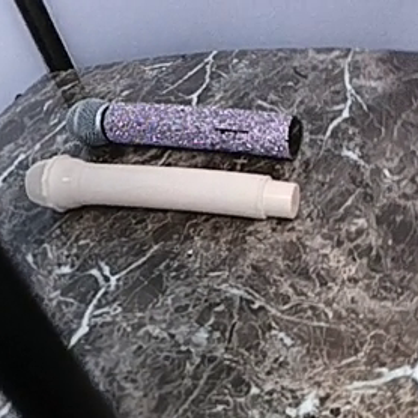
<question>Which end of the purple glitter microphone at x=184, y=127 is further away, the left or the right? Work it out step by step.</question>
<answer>Ends: left x=66, y=122; right x=301, y=140
Axis, right to left (right, down, forward): [-0.86, -0.16, 0.48]
Result: left</answer>
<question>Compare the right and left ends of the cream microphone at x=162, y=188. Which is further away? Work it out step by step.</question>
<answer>Ends: right x=299, y=202; left x=25, y=183
Axis, left to right (right, down, forward): [0.92, 0.09, -0.39]
Result: left</answer>
